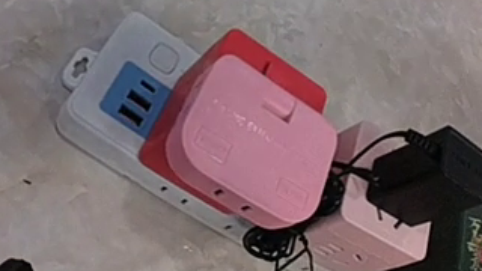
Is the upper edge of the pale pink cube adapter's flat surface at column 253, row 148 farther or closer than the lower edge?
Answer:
Farther.
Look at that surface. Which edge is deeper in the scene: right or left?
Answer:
Right.
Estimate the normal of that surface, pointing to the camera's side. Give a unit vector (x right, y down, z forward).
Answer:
x=0.49, y=-0.30, z=-0.81
